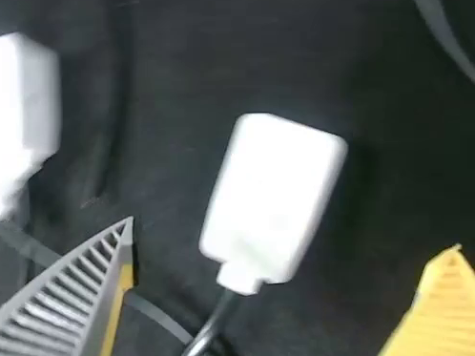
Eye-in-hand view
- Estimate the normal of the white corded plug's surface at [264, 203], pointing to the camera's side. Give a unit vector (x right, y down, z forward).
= [-0.27, -0.08, -0.96]
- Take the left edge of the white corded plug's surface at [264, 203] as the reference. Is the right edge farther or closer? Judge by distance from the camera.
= closer
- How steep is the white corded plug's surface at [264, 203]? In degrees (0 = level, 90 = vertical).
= 2 deg
